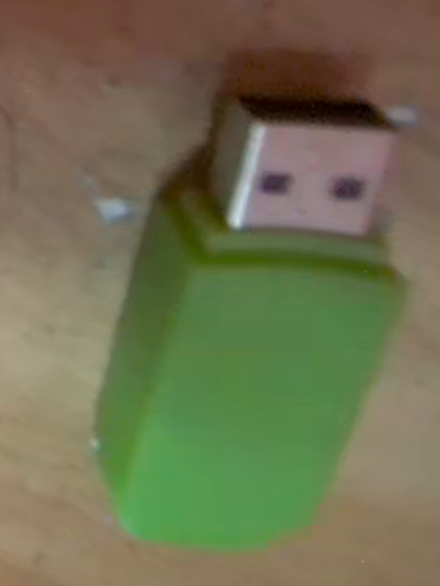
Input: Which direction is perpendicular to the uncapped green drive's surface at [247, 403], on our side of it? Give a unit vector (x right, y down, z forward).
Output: x=0.32, y=0.72, z=-0.62
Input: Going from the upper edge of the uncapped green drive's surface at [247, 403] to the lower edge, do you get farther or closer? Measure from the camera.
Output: farther
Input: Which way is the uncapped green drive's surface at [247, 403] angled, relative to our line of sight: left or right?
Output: right
